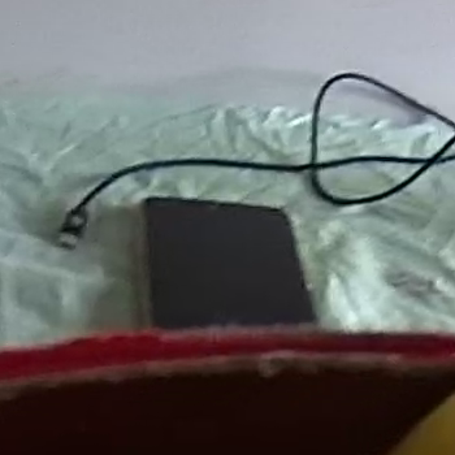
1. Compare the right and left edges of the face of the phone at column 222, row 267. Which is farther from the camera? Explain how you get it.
Normal (right, down, forward): x=0.20, y=-0.84, z=-0.51
Result: Right
